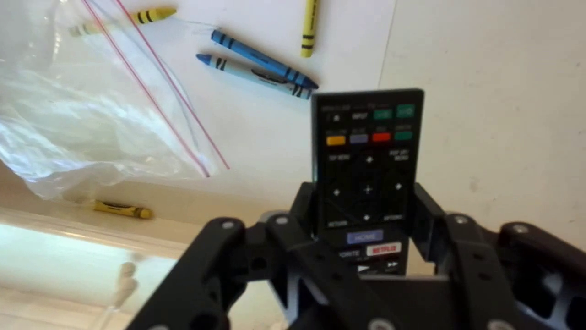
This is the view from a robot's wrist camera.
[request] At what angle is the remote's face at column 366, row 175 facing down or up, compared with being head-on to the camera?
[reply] 19 degrees down.
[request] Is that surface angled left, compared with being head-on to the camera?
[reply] No.
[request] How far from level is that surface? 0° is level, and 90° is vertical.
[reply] 20 degrees.
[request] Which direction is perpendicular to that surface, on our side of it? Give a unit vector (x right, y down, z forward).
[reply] [0.12, 0.29, -0.95]
